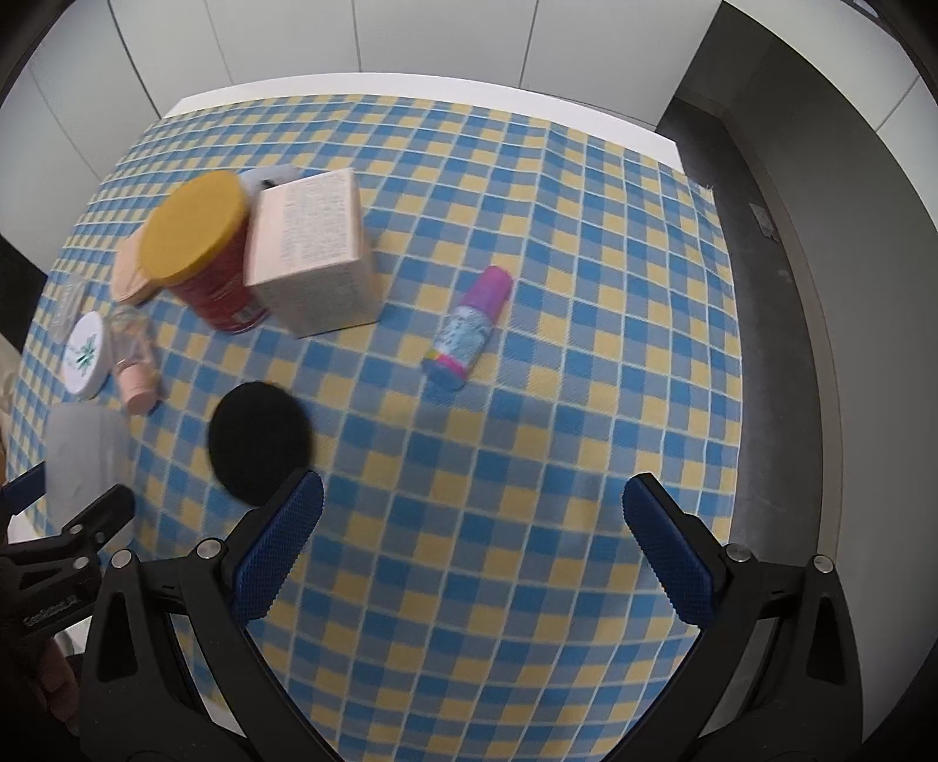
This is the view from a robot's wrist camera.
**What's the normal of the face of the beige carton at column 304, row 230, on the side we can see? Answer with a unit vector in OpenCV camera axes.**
(0.10, -0.22, -0.97)

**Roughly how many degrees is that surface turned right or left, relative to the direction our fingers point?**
Right by 7 degrees

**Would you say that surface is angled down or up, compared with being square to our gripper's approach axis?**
Up

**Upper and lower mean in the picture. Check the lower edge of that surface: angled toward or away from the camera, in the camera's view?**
Toward

